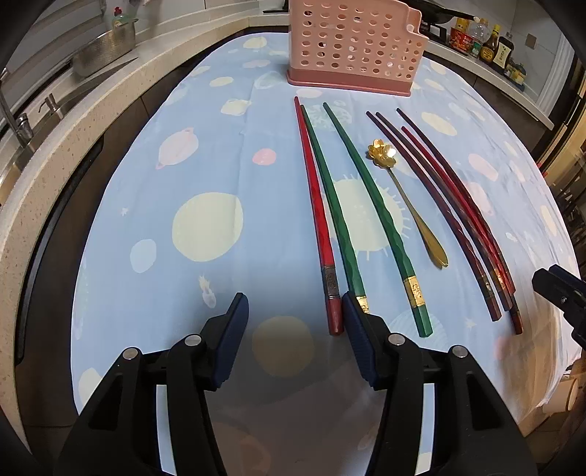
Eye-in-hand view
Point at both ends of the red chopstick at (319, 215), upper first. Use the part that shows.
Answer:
(295, 96) and (337, 335)
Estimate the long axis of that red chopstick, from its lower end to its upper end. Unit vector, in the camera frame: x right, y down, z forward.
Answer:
x=-0.09, y=-0.89, z=0.45
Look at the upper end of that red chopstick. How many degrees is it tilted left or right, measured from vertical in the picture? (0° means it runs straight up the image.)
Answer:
Left by 10 deg
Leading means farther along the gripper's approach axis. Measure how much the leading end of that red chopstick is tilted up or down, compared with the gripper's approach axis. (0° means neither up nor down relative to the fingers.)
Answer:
Up by 48 deg
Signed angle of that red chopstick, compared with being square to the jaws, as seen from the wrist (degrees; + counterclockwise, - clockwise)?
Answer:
7
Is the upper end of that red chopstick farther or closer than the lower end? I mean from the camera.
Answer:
Farther
